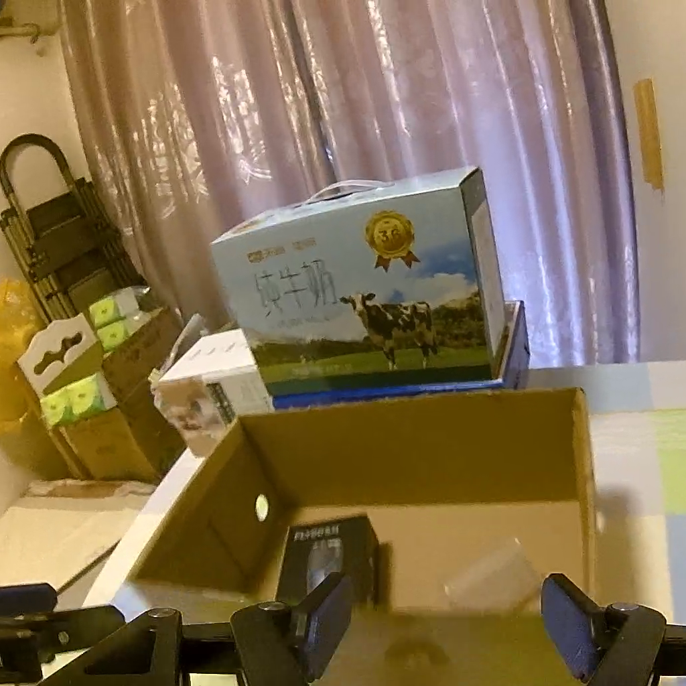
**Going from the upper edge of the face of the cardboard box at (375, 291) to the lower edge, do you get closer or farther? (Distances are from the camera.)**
Farther.

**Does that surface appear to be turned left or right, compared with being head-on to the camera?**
Left.

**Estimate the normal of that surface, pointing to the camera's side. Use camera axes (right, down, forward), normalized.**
[-0.36, 0.46, -0.81]

